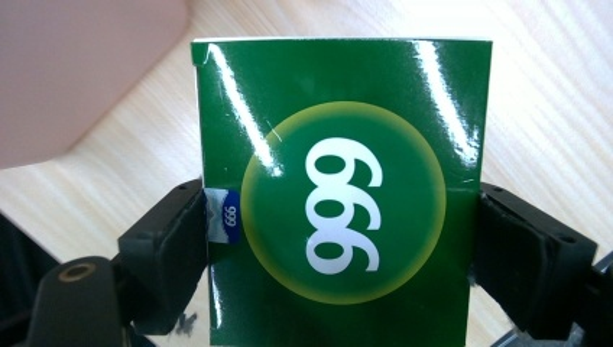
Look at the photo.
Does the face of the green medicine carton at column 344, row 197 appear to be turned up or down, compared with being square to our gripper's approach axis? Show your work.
Normal (right, down, forward): (-0.04, 0.15, -0.99)
Fingers: (-0.01, -0.31, 0.95)
Result: Up
